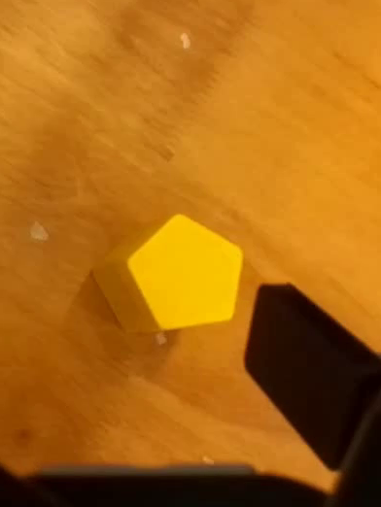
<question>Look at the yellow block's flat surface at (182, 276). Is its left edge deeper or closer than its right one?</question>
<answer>Closer.</answer>
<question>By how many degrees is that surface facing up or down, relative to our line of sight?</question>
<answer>6° up.</answer>
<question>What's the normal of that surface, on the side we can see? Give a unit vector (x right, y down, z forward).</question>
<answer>(0.37, -0.13, -0.92)</answer>
